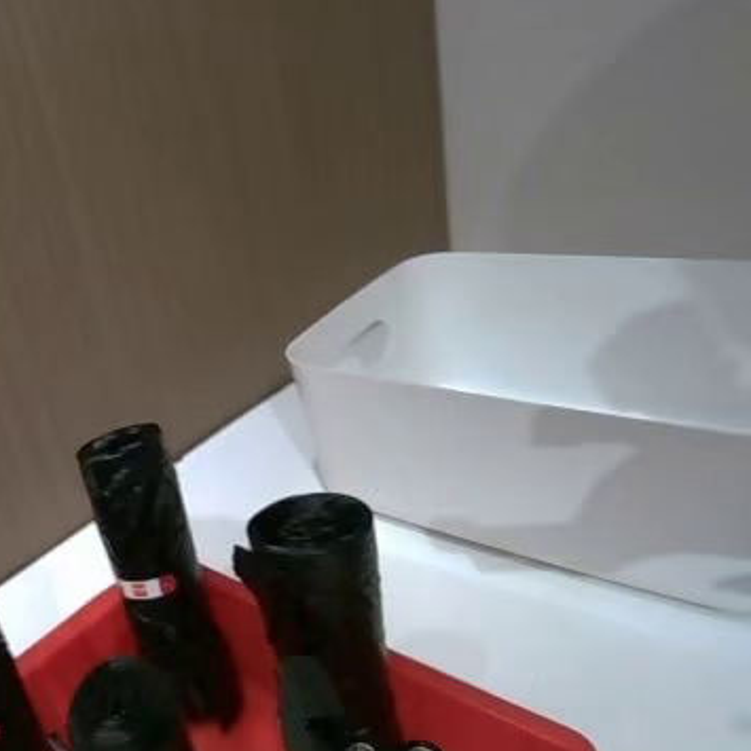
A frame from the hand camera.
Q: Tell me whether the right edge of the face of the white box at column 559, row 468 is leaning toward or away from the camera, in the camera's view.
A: Toward
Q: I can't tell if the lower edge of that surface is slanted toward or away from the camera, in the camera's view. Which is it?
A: Away
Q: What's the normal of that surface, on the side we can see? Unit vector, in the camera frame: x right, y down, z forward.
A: (-0.50, 0.51, -0.70)
